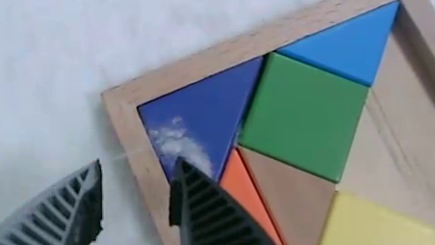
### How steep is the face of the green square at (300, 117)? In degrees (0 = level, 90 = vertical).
1 deg.

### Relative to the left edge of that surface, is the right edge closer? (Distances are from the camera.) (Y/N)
N

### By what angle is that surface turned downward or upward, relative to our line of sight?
Upward by 11 deg.

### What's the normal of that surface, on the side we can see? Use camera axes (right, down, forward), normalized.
x=0.18, y=-0.16, z=-0.97

